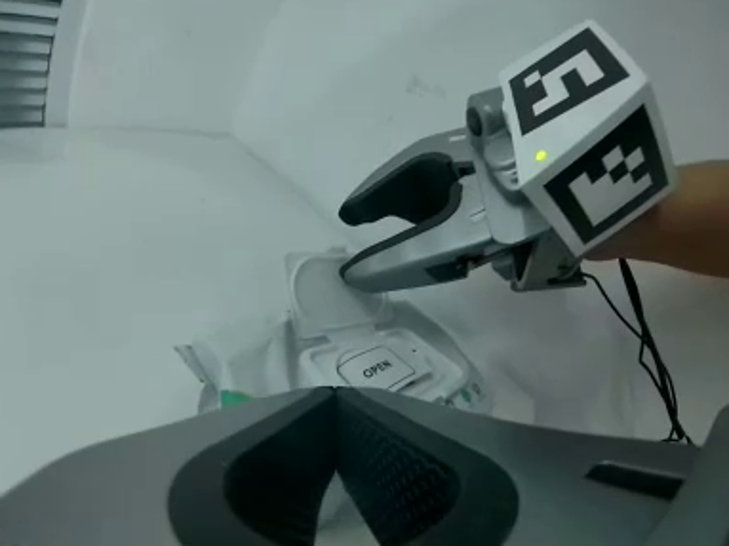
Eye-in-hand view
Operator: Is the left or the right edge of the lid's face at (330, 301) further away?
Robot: the right edge
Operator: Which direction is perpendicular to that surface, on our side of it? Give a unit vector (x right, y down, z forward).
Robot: [0.56, -0.19, -0.81]
